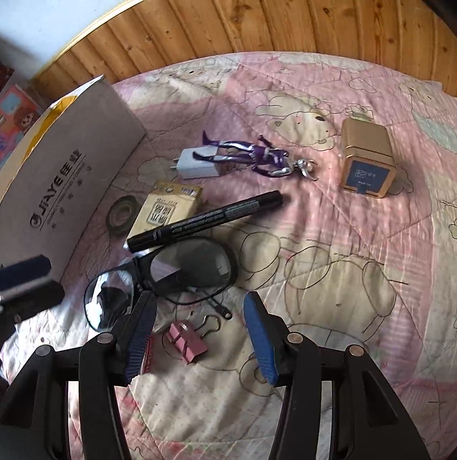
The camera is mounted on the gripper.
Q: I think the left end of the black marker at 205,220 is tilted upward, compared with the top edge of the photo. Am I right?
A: no
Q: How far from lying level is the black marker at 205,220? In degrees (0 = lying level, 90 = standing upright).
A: 12 degrees
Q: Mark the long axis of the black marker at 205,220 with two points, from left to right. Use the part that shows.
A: 128,247 and 281,195
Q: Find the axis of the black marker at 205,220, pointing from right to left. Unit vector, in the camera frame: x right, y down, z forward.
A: x=-0.94, y=0.32, z=-0.15
